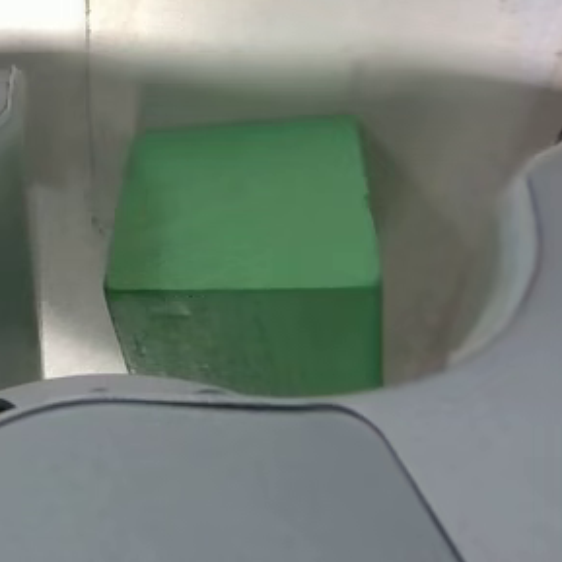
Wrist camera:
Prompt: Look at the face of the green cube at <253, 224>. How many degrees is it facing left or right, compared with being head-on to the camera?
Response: left by 6 degrees

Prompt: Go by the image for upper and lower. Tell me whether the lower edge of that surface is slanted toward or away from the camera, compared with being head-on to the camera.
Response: toward the camera

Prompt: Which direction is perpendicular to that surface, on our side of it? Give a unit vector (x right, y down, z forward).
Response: [-0.05, -0.66, -0.75]

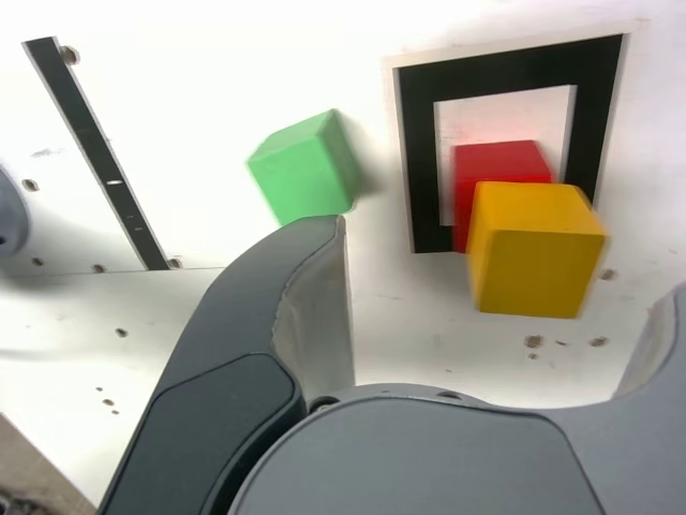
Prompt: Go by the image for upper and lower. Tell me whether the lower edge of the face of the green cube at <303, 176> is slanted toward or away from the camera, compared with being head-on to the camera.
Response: away from the camera

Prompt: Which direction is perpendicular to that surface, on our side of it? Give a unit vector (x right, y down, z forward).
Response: [-0.13, 0.56, -0.82]

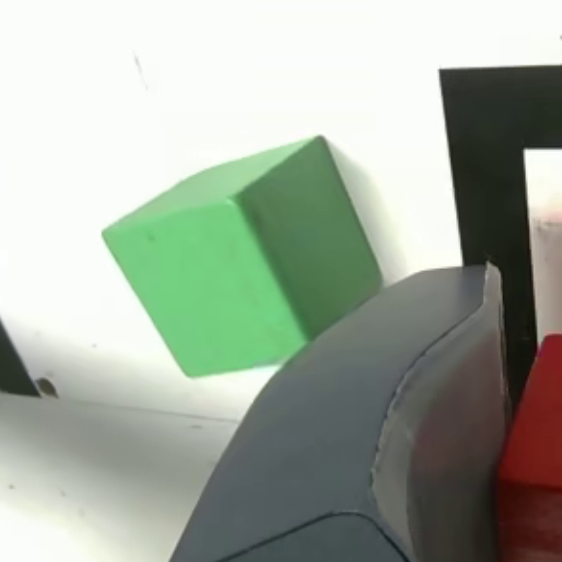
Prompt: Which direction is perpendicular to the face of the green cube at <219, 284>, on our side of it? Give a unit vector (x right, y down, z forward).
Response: [-0.47, 0.46, -0.76]

